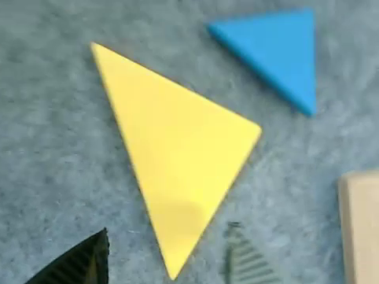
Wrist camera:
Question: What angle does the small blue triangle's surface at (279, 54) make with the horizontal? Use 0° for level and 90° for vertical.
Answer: 0°

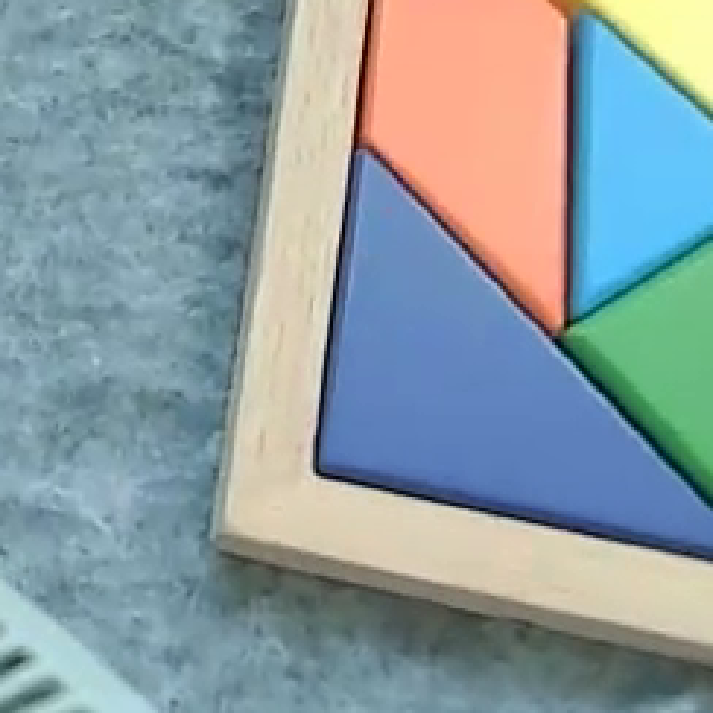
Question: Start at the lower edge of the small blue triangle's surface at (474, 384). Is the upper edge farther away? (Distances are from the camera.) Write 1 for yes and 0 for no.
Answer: 1

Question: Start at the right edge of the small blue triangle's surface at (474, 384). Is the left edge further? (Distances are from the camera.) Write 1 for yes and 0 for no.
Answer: 0

